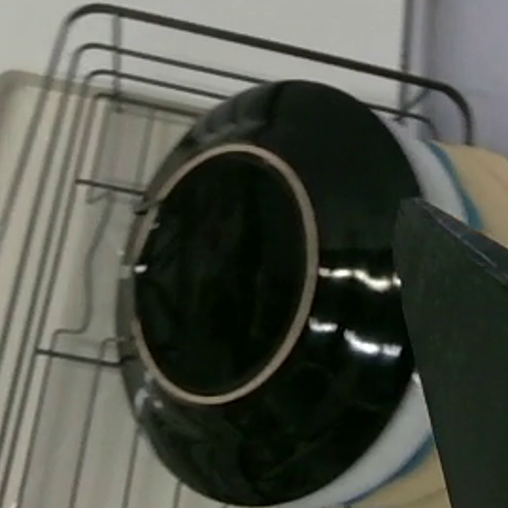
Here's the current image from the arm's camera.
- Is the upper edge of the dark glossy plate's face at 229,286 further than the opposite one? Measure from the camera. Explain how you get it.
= Normal (right, down, forward): [-0.64, -0.16, -0.75]
Result: yes
